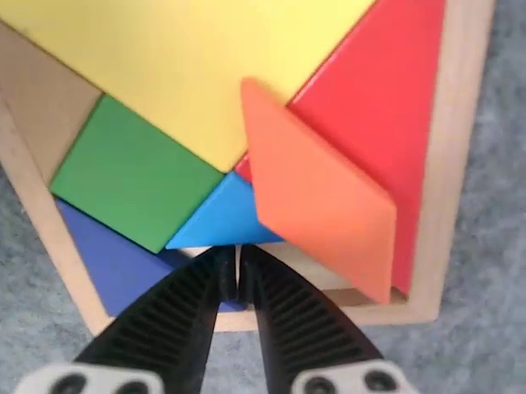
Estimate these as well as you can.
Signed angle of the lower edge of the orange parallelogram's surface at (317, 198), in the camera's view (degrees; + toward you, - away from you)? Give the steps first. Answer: Normal (right, down, forward): (-0.09, 0.49, -0.87)
Result: -29
